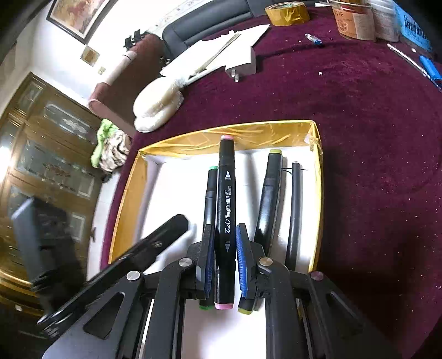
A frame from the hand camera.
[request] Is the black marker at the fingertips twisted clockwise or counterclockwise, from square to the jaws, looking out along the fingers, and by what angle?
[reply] Clockwise by 2°.
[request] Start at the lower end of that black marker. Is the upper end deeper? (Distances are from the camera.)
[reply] Yep.
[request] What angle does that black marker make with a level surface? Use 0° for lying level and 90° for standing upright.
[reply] 3°.
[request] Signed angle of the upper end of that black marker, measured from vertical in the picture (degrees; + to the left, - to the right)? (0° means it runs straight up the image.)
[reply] -1
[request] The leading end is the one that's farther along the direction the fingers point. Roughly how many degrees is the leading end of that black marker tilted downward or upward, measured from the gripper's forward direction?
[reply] Upward by 51°.
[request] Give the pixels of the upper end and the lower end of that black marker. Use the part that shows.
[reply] (227, 135) and (224, 309)
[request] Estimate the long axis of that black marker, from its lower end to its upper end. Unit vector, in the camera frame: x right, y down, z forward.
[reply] x=0.03, y=-0.89, z=0.45
